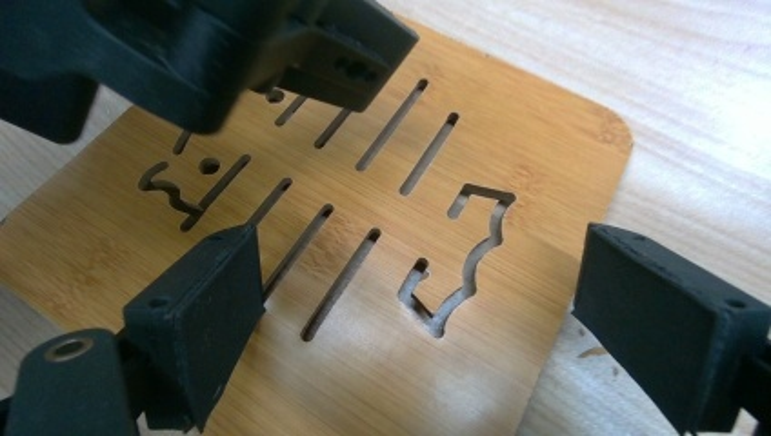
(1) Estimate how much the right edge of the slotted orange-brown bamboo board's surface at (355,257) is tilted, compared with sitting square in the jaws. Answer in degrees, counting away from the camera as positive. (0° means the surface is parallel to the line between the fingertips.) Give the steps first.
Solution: Normal (right, down, forward): [0.00, -0.35, -0.94]
Line between the fingertips: [1.00, 0.01, 0.01]
Result: -1
